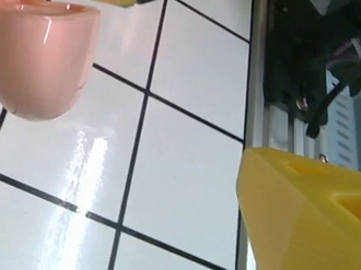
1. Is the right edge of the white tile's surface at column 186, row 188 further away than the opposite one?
Yes
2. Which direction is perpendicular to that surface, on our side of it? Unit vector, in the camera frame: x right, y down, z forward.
(0.63, -0.18, -0.75)
